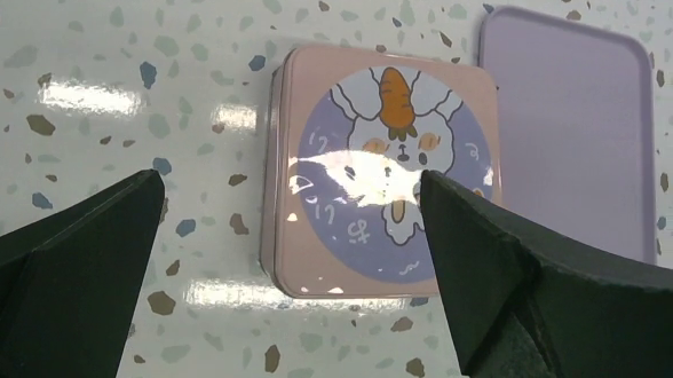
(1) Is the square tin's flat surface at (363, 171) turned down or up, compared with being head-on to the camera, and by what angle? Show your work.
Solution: Normal (right, down, forward): (0.33, -0.02, -0.94)
Result: 4° up.
